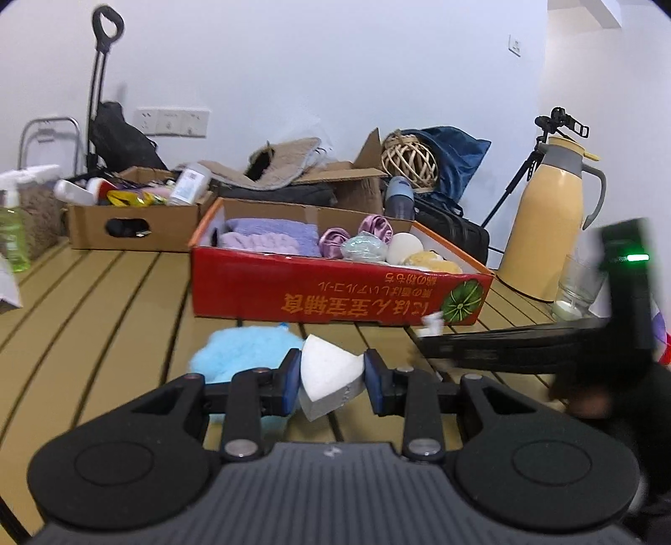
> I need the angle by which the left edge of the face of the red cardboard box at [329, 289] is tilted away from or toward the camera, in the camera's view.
13 degrees toward
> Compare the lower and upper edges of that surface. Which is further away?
lower
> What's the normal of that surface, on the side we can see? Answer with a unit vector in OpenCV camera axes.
(0.20, 0.46, -0.86)
